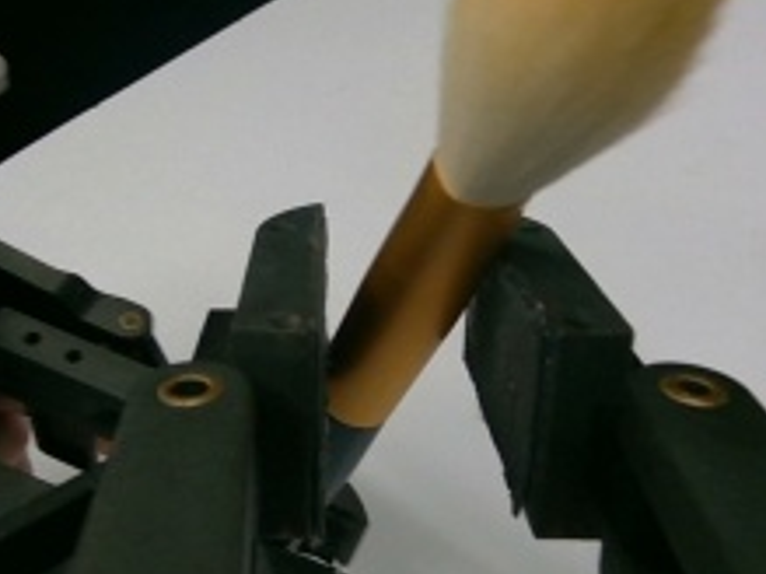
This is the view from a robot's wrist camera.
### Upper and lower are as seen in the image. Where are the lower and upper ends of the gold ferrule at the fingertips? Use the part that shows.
(338,418) and (485,187)

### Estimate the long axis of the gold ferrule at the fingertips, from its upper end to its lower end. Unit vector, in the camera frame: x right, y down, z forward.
(-0.44, 0.73, 0.52)

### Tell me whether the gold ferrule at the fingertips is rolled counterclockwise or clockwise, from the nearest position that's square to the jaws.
clockwise

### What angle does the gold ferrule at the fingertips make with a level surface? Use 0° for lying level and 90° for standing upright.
47 deg

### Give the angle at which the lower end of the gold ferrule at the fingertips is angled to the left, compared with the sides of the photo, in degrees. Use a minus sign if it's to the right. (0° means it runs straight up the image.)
32

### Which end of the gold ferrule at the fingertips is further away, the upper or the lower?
the lower end

